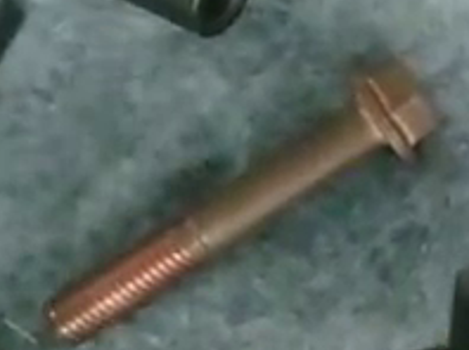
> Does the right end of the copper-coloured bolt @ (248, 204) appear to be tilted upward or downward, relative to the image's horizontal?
Upward.
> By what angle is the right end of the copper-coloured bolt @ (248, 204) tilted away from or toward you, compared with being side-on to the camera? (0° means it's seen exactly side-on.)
7 degrees toward me.
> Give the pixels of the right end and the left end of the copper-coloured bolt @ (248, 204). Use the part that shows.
(421, 86) and (54, 335)
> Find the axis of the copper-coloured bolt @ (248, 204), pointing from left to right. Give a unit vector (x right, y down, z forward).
x=0.81, y=-0.58, z=-0.12
